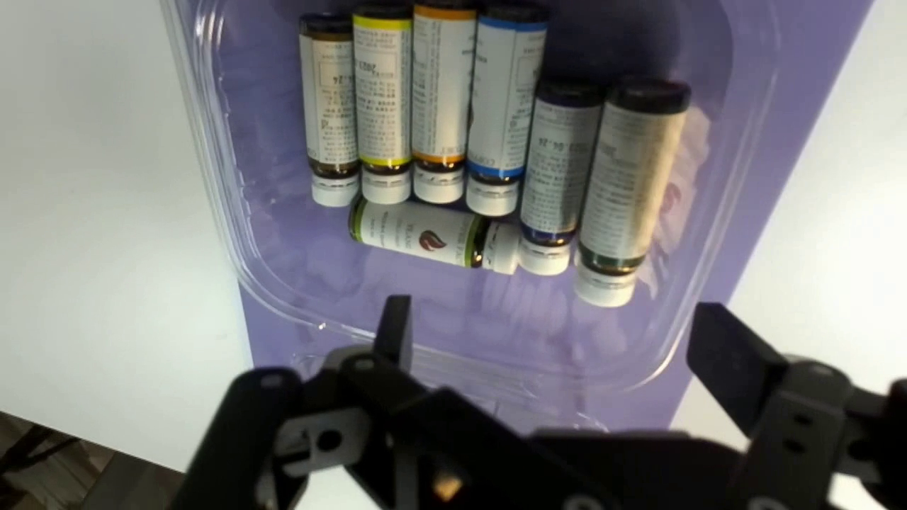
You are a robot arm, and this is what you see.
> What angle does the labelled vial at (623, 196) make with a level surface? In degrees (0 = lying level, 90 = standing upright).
1°.
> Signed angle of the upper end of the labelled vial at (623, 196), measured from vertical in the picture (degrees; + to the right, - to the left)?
14
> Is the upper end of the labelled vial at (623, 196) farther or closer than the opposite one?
Closer.
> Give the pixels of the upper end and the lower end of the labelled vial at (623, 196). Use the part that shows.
(653, 78) and (596, 305)
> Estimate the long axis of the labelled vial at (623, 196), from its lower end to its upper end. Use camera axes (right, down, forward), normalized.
x=0.04, y=-0.83, z=-0.55
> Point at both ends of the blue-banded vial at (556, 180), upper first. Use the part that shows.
(570, 80) and (542, 275)
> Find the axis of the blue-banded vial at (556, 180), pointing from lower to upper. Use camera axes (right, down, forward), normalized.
x=0.02, y=-0.85, z=-0.53
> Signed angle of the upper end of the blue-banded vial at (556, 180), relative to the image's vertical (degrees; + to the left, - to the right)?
-8
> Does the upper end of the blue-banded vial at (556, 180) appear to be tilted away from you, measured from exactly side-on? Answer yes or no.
No.
